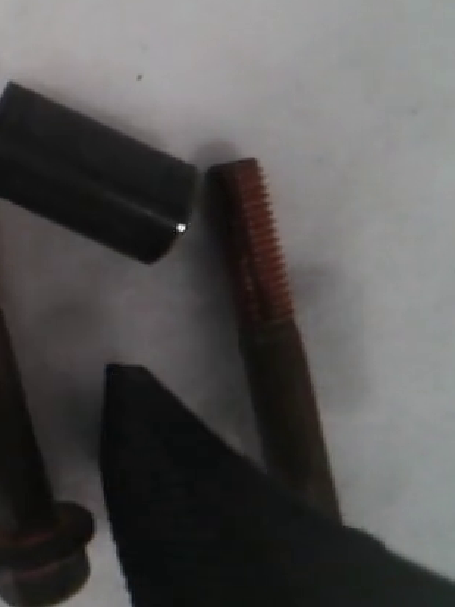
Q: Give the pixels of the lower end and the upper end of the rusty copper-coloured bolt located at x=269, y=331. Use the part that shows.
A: x=309, y=518 and x=233, y=161
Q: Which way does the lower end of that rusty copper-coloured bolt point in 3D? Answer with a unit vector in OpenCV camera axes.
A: (0.18, 0.97, 0.15)
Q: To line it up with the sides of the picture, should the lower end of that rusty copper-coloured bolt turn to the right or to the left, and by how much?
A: turn it to the left by 12°
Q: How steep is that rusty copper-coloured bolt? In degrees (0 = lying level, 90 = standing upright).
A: 3°
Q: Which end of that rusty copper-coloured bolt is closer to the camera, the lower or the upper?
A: the upper end
